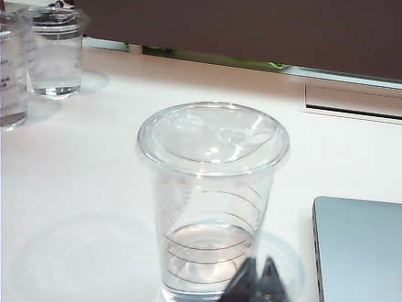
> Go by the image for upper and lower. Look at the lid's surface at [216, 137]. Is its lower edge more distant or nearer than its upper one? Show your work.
Normal (right, down, forward): [0.00, -0.72, -0.69]
Result: Nearer.
